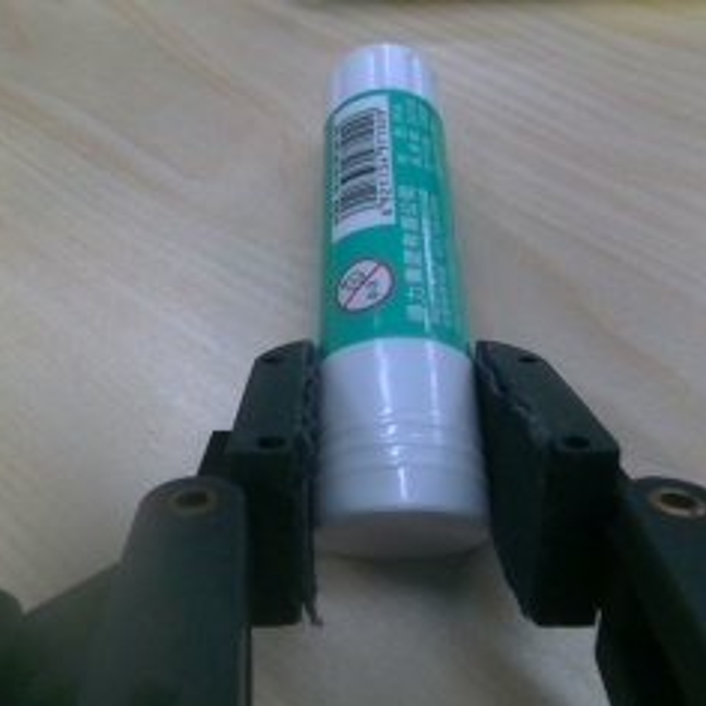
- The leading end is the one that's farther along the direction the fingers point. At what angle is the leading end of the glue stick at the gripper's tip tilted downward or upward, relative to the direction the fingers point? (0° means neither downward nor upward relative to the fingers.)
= 42 degrees up
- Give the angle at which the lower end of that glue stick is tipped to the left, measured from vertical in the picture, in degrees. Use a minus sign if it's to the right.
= -3
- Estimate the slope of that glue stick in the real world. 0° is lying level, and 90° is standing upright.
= 0 degrees
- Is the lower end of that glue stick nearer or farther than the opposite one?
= nearer
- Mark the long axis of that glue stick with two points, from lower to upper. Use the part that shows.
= (405,557) and (376,45)
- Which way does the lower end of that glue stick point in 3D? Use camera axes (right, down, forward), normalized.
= x=0.02, y=0.86, z=-0.51
